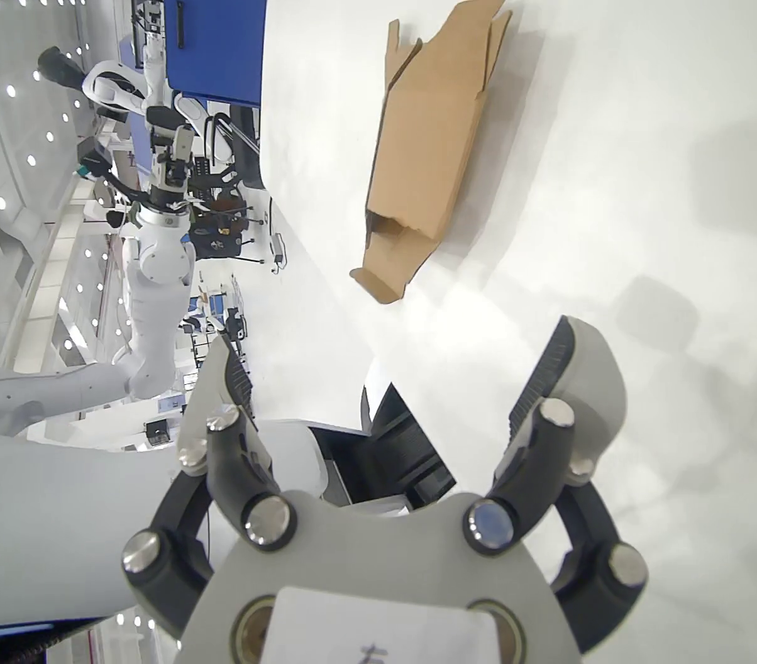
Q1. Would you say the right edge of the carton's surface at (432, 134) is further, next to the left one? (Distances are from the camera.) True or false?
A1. false

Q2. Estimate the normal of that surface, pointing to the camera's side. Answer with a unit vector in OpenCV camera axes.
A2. x=-0.78, y=0.13, z=-0.61

